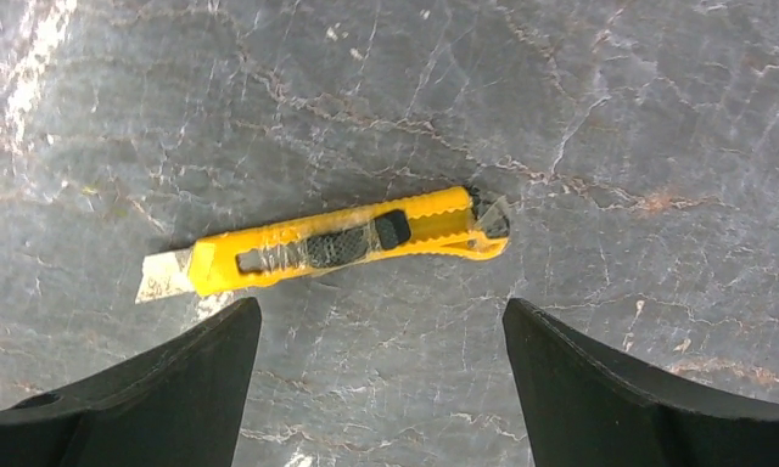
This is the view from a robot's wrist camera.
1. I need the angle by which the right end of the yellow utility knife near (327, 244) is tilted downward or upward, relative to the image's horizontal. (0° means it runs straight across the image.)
10 degrees up
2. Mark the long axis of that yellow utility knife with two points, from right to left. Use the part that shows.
(506, 210) and (131, 280)
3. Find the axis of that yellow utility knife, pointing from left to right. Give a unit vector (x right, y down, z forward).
x=0.97, y=-0.18, z=0.19
